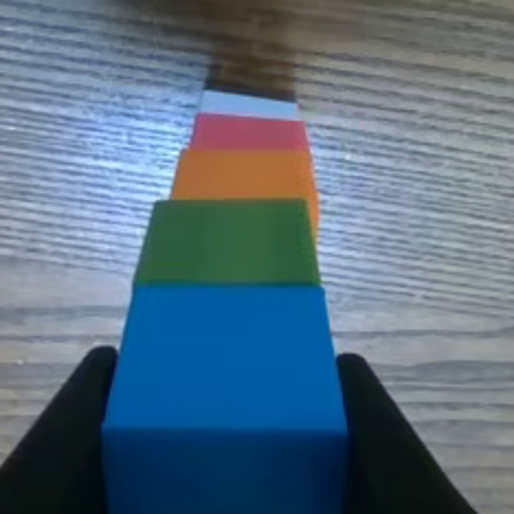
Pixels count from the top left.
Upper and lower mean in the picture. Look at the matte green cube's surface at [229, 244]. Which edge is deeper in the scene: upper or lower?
The upper edge

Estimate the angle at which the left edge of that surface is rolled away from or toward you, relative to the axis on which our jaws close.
1 deg away from me

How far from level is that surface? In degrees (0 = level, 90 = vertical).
84 deg

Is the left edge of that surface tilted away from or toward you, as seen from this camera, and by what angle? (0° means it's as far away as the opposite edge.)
1 deg toward me

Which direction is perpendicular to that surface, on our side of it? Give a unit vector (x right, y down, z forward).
x=0.03, y=-0.82, z=-0.58

